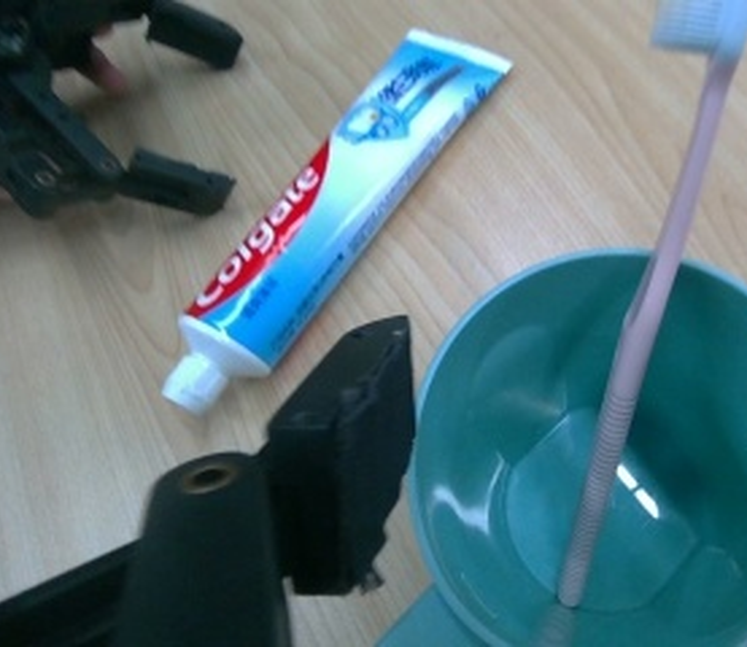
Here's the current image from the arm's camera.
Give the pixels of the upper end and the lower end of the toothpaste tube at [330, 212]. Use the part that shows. [473, 29] and [180, 405]
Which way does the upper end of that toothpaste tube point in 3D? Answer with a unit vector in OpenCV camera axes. (0.51, -0.81, 0.29)
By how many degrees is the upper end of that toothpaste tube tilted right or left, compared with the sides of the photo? right by 38°
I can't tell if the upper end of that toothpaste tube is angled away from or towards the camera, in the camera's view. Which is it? away from the camera
